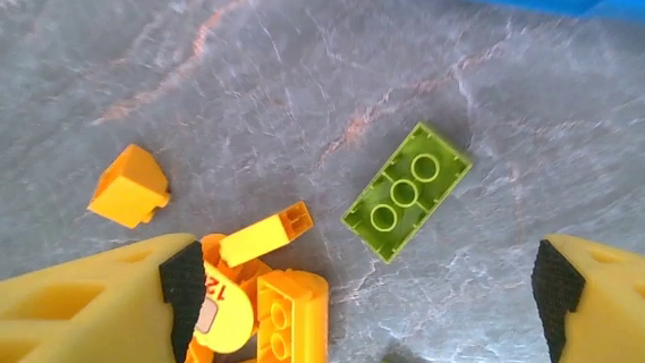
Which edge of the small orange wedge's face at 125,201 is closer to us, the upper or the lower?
the upper edge

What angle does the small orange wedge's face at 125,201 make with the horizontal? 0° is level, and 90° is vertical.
40 deg

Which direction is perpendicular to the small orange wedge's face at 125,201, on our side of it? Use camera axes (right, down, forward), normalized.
(0.10, 0.64, -0.77)

